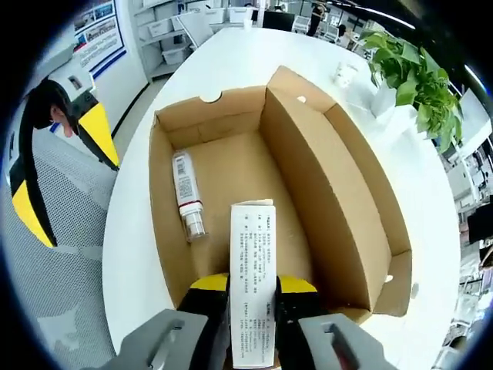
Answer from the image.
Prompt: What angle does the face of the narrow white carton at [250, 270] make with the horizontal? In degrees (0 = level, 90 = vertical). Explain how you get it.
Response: Normal (right, down, forward): [0.01, -0.41, -0.91]
Up: [0.04, -0.43, -0.90]
Result: 2°

